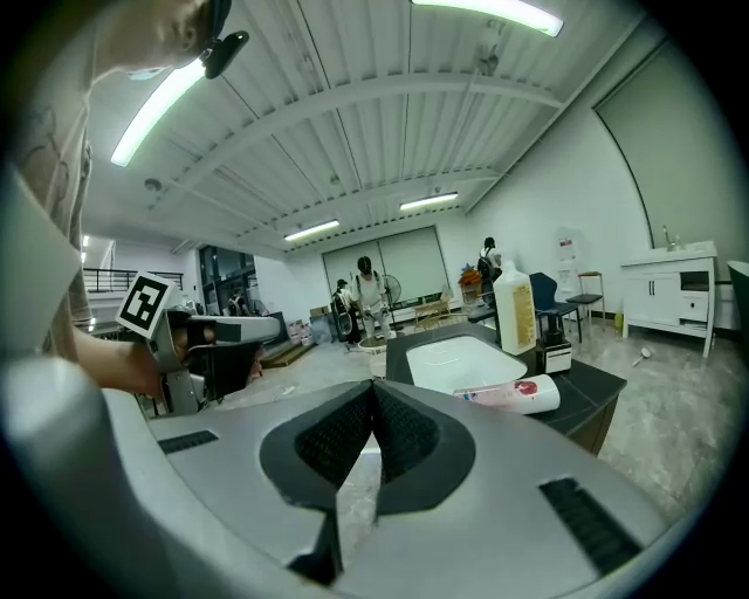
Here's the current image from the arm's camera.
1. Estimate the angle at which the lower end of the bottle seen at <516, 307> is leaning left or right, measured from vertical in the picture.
6 deg right
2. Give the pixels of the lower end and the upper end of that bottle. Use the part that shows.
<519, 355> and <509, 260>
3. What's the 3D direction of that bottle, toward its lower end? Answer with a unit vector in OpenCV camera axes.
[0.17, 0.99, 0.02]
